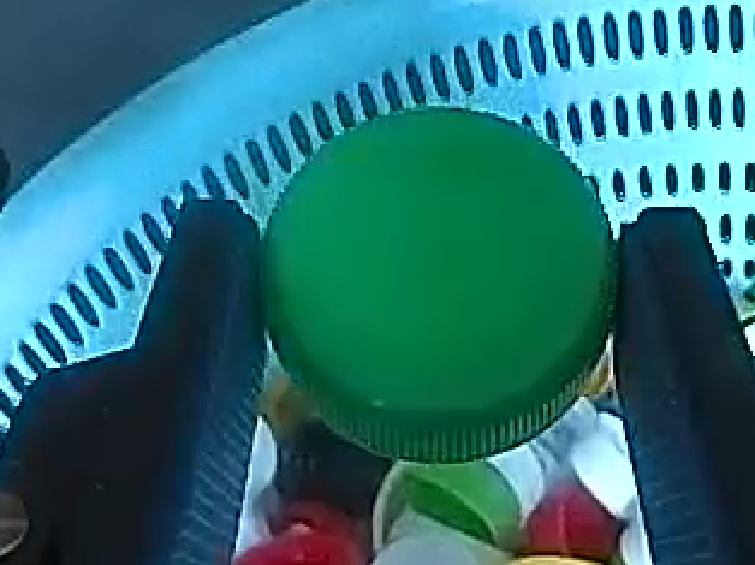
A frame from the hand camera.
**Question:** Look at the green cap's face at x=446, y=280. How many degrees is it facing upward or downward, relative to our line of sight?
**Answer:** 30° upward.

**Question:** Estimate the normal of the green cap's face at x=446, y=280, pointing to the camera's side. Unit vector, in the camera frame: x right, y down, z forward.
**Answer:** x=-0.01, y=-0.50, z=-0.87

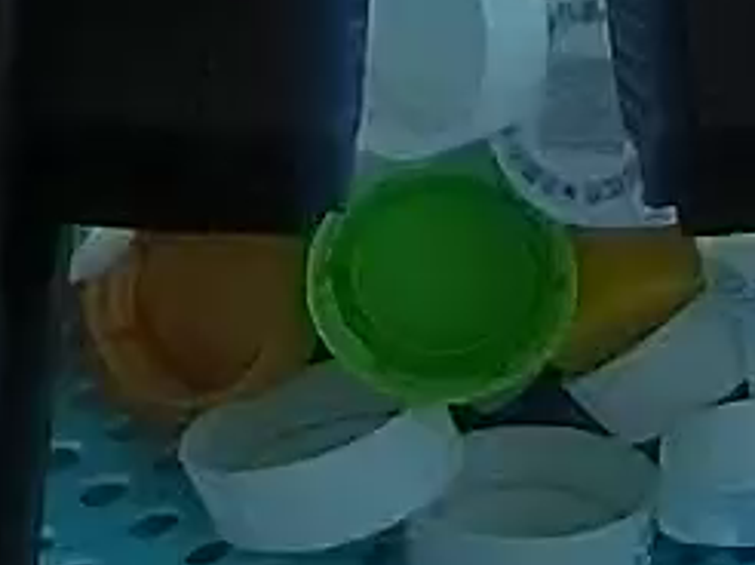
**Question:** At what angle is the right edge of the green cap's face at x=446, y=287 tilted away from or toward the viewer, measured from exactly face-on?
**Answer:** 3° toward the viewer.

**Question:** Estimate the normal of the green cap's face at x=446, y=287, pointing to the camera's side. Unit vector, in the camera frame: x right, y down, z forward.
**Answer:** x=-0.08, y=0.15, z=-0.99

